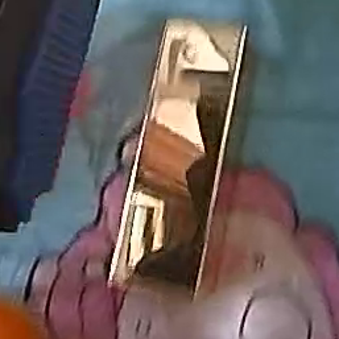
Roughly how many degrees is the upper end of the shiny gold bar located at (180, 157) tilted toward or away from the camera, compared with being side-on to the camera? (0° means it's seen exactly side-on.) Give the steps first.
Ends: upper (207, 19); lower (152, 293)
Axis, lower to upper (right, down, forward): x=0.20, y=-0.98, z=0.07
Result: 5 degrees away from the camera
